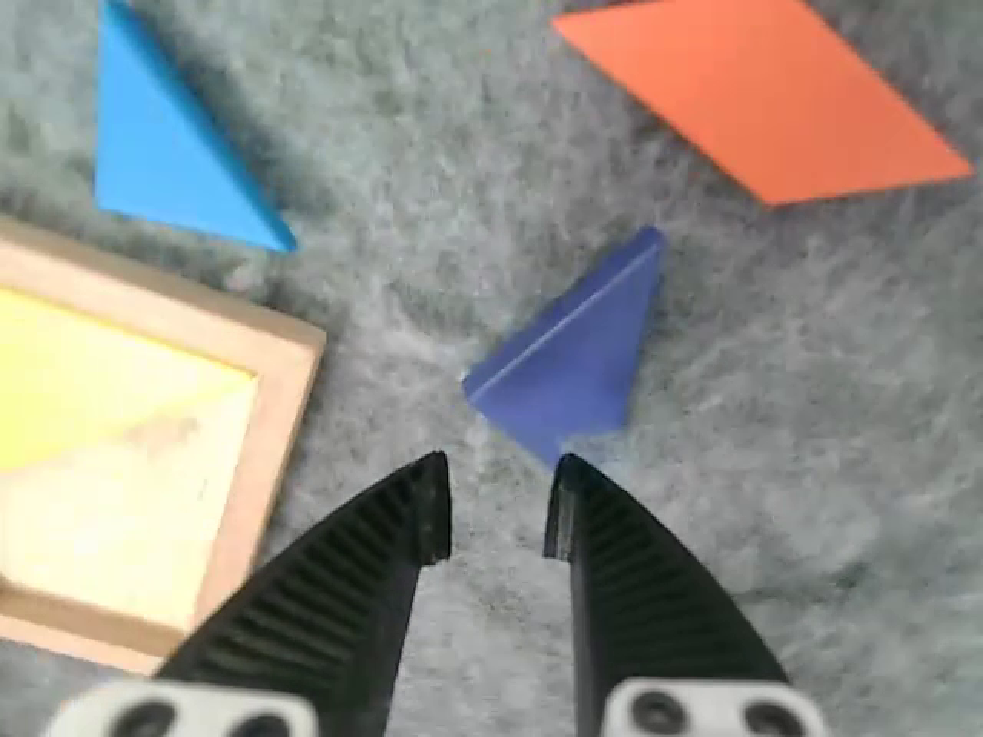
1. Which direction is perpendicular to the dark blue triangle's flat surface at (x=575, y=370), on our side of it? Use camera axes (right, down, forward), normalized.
(0.07, 0.60, -0.80)
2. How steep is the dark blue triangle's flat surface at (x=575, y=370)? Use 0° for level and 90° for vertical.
9°
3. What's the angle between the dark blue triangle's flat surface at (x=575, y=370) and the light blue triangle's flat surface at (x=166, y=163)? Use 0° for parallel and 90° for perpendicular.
13°
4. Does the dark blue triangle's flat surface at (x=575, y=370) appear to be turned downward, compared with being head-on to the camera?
yes
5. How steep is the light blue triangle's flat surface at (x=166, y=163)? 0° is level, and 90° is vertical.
6°
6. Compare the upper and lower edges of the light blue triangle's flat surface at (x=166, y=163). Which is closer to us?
the upper edge
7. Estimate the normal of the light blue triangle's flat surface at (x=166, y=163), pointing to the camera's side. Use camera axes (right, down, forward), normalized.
(-0.01, 0.42, -0.91)
